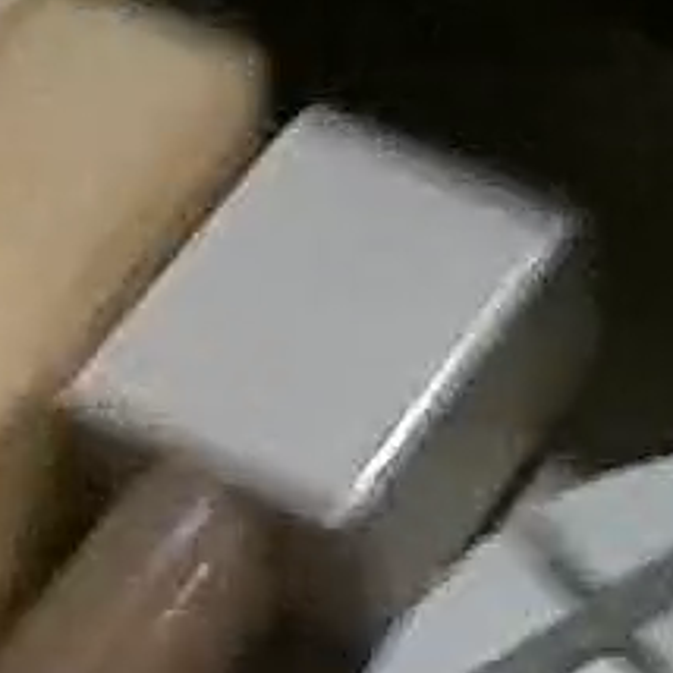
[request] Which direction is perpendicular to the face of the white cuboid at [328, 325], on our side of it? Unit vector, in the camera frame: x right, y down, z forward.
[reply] (-0.15, -0.63, -0.76)
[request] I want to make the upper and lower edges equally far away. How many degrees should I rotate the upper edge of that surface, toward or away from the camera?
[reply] turn it 40° toward the camera
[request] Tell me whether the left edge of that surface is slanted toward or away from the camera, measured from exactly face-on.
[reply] away from the camera
